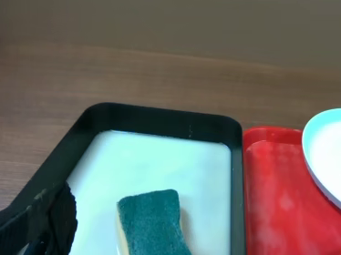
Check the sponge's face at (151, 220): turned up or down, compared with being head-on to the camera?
up

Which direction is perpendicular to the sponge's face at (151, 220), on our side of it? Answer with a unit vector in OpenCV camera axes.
[0.02, -0.77, -0.64]

